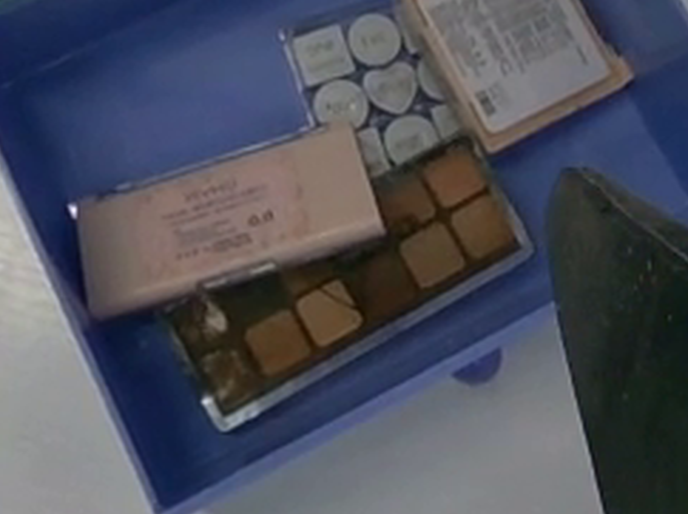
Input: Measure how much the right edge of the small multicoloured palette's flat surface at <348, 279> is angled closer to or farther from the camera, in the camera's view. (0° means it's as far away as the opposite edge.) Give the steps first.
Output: Normal (right, down, forward): x=0.05, y=0.07, z=-1.00
Result: Farther from the camera by 3°.
